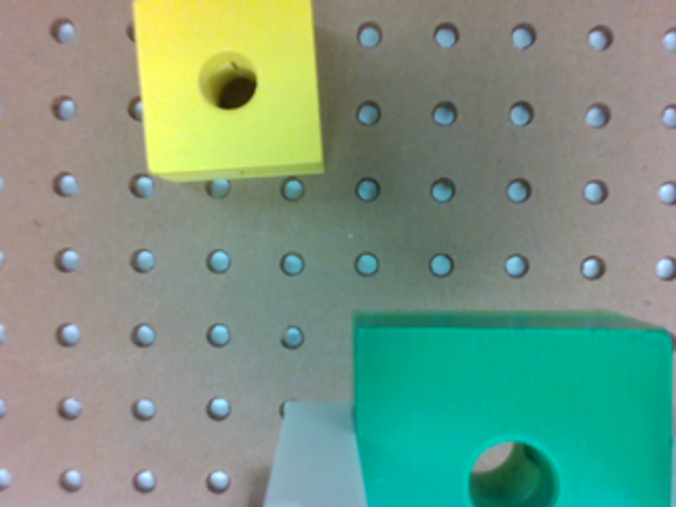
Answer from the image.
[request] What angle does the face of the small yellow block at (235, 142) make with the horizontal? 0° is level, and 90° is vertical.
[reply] 1°
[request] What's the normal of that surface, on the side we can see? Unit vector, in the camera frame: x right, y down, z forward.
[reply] (0.01, 0.07, -1.00)
